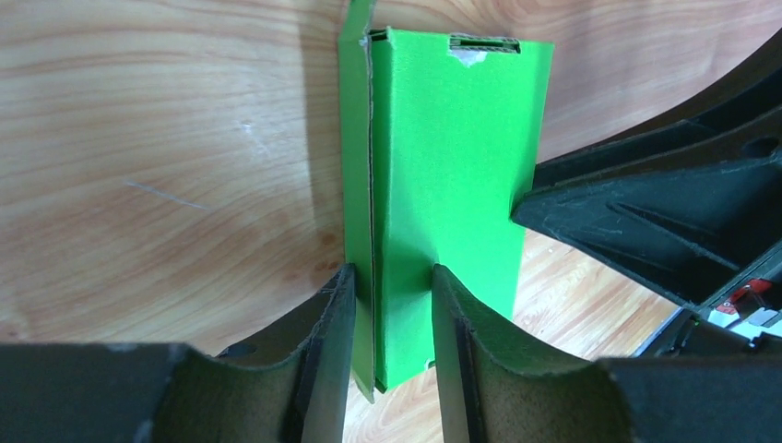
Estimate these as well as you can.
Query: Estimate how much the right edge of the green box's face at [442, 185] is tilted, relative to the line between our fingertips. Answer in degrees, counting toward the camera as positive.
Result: -37
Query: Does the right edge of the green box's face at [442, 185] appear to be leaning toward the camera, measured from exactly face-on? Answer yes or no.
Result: no
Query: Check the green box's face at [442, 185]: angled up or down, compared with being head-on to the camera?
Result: down
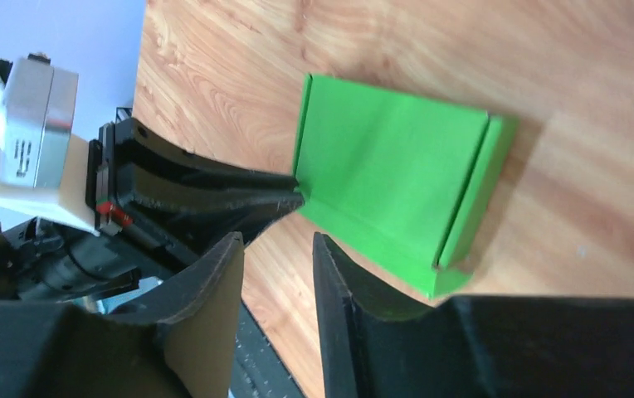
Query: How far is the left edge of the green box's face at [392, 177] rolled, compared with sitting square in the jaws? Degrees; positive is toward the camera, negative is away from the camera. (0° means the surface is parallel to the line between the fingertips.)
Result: -50
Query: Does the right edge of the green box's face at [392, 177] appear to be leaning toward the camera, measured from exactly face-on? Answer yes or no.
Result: yes
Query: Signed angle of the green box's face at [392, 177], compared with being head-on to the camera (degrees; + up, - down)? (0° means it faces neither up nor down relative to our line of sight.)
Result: -6
